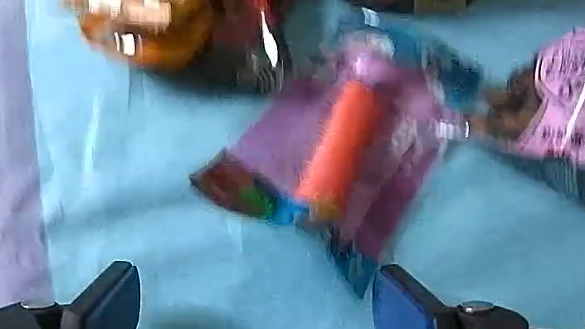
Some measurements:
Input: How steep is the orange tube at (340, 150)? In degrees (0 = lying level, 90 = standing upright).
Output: 2°.
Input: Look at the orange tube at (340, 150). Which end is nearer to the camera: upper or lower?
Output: The lower end.
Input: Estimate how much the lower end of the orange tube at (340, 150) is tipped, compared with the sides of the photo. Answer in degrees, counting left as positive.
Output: 23
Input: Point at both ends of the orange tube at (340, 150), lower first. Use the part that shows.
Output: (312, 216) and (368, 84)
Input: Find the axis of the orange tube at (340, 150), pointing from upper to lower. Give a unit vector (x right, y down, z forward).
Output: x=-0.37, y=0.78, z=-0.51
